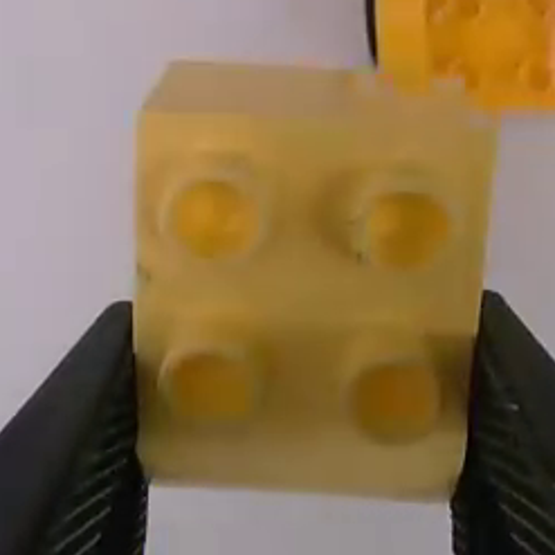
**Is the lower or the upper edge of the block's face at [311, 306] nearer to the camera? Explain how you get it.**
Normal (right, down, forward): [-0.05, 0.44, -0.90]
Result: Upper

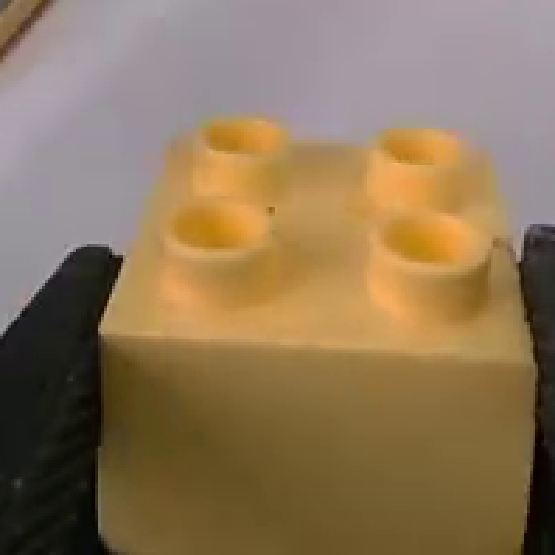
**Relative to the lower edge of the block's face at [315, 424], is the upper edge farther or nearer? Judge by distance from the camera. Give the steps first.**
Normal (right, down, forward): [-0.08, 0.58, -0.81]
Result: Nearer

